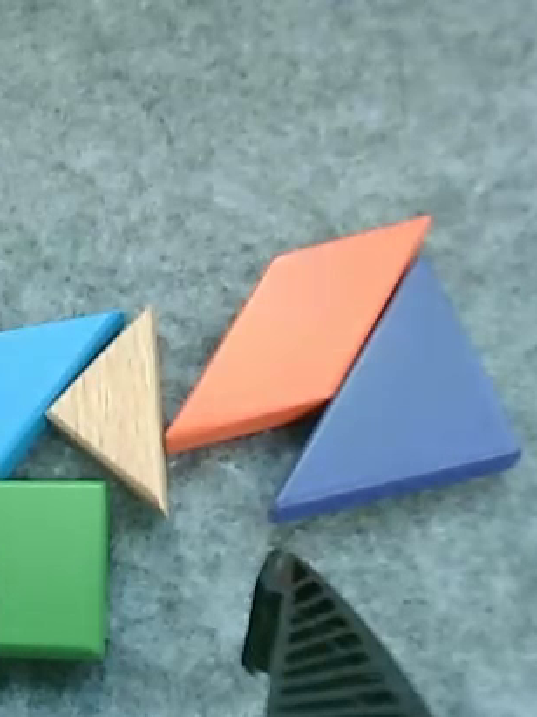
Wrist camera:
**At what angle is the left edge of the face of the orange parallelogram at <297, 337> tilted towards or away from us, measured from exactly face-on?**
towards us by 5°

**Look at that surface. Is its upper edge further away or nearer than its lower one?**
further away

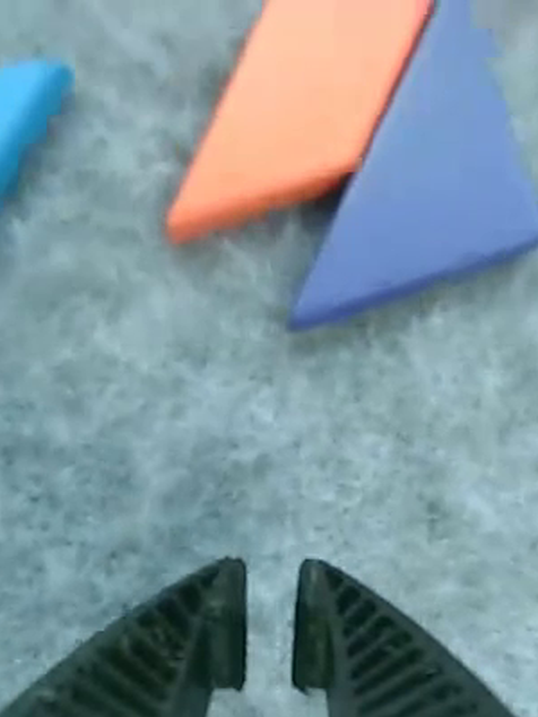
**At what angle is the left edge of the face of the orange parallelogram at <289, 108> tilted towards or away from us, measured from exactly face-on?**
0°

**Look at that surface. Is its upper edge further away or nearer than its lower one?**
further away

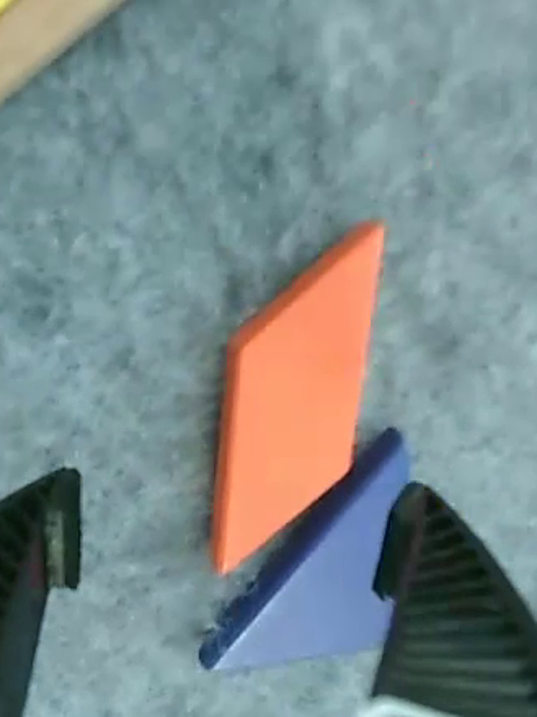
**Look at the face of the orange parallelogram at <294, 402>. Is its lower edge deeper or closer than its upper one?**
deeper

